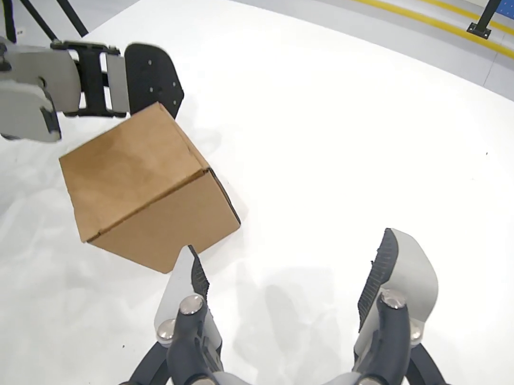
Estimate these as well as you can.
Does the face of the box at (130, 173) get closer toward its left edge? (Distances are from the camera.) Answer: No
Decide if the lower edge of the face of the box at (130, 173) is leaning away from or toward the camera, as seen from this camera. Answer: Toward
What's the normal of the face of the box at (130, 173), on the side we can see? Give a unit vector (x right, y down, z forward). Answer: (-0.21, -0.50, -0.84)
